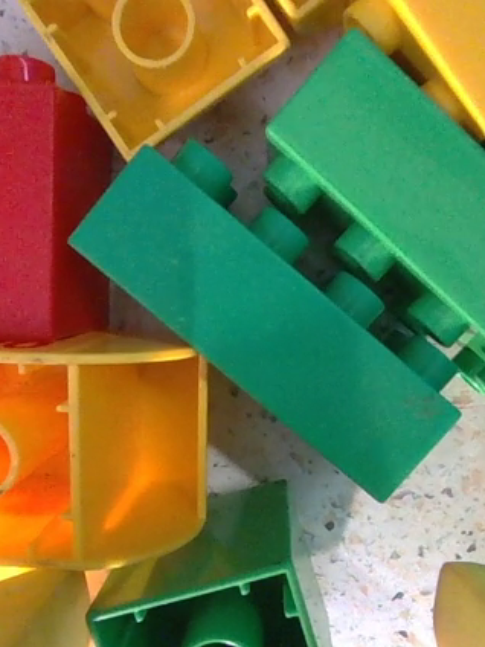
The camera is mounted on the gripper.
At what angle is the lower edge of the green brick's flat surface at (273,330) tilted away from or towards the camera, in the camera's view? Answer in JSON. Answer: {"direction": "away", "degrees": 3}
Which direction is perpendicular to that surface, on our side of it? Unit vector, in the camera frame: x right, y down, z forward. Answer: (-0.03, 0.04, -1.00)
